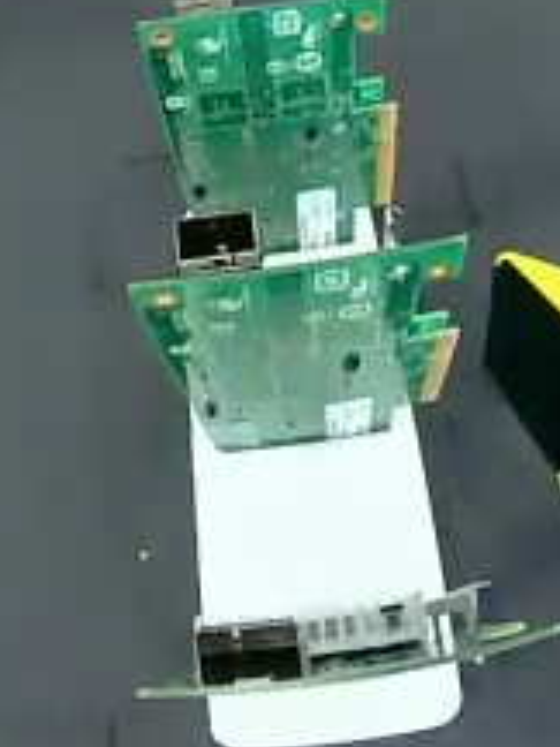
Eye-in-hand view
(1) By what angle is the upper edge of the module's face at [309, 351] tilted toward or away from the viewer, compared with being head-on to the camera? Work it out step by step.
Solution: Normal (right, down, forward): (0.10, 0.93, -0.35)
Result: 68° toward the viewer
